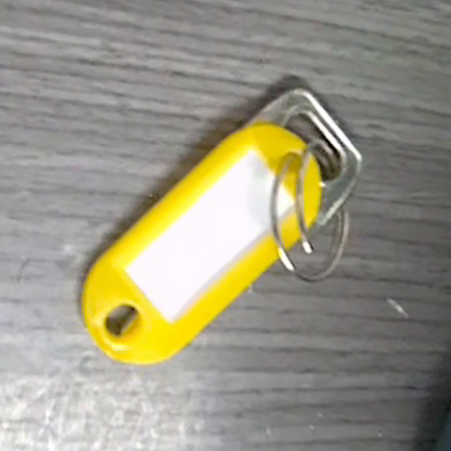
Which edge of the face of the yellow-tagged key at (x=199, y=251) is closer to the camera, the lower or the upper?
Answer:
upper
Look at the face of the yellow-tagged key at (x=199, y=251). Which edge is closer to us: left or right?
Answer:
left
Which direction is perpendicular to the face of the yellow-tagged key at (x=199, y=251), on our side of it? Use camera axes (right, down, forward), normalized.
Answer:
[0.39, 0.31, -0.87]
